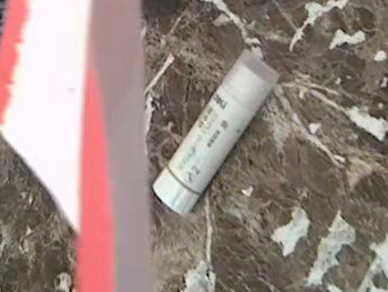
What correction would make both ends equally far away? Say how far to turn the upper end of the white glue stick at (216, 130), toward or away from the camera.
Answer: turn it away from the camera by 9°
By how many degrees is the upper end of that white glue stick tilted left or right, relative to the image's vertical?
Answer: right by 32°
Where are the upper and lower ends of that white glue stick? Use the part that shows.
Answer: (262, 56) and (168, 206)
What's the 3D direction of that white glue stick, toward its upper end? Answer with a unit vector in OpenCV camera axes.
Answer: x=0.56, y=-0.81, z=-0.19
